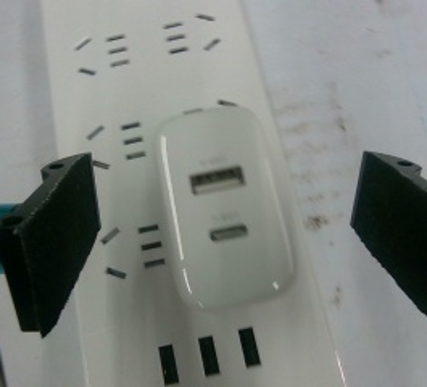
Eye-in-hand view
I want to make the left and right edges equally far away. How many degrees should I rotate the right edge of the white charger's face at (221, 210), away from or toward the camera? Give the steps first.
Normal (right, down, forward): (0.00, -0.24, -0.97)
Result: turn it toward the camera by 1°
